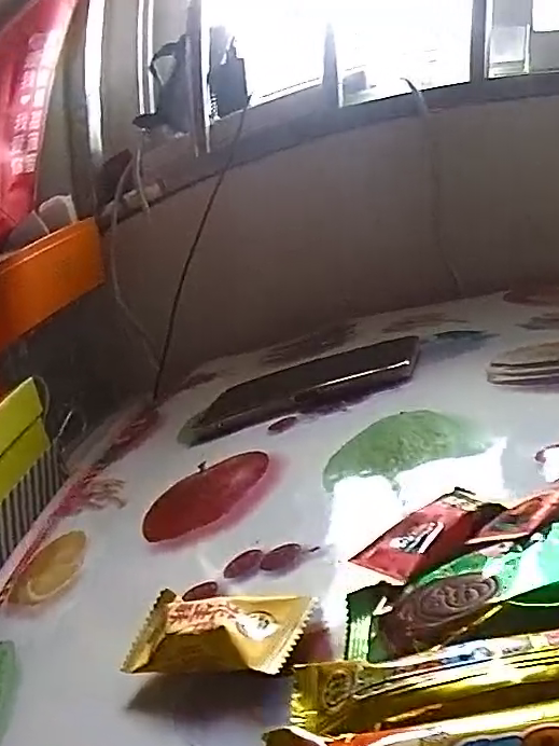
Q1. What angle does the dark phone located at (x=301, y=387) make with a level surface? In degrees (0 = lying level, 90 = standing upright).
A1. 0°

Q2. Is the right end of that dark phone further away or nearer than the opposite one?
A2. nearer

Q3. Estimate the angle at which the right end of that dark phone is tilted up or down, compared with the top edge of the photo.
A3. up by 17°

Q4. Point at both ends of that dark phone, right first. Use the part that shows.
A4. (x=422, y=357) and (x=184, y=428)

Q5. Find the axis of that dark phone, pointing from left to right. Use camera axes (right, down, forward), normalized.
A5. (0.92, -0.22, -0.32)

